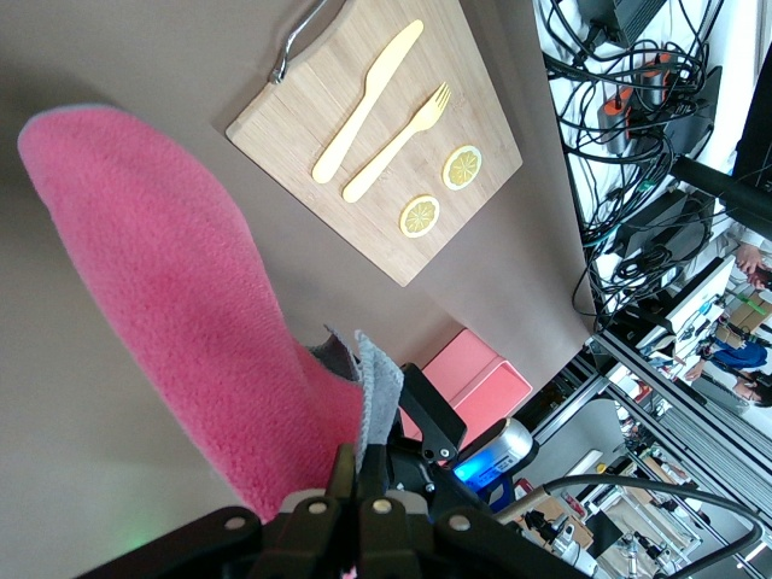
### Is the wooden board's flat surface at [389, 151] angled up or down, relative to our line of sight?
Down.

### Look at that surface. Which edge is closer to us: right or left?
Left.

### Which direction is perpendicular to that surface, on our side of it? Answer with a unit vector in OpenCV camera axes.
(0.55, 0.59, -0.60)

